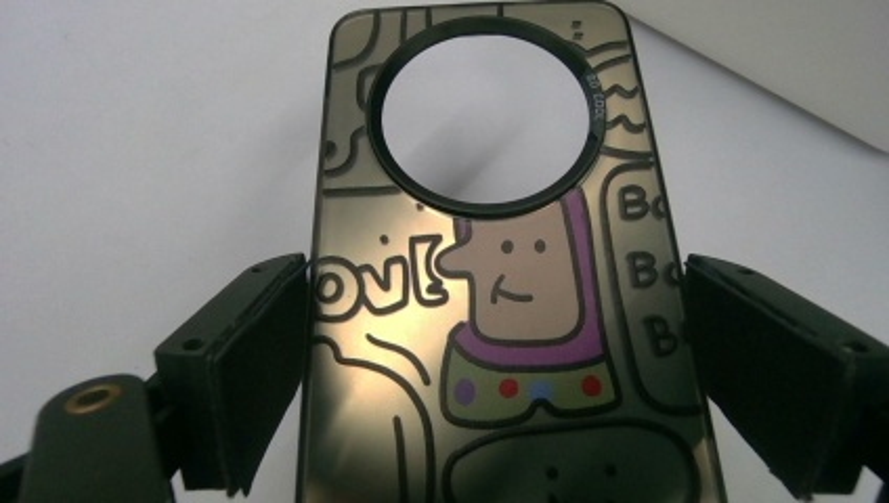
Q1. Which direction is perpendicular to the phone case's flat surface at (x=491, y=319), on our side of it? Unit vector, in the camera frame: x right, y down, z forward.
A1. (-0.04, -0.33, -0.94)

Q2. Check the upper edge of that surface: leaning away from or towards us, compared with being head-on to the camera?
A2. Away.

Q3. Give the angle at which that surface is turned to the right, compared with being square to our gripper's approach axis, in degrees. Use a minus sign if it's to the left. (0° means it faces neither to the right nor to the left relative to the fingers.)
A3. -3

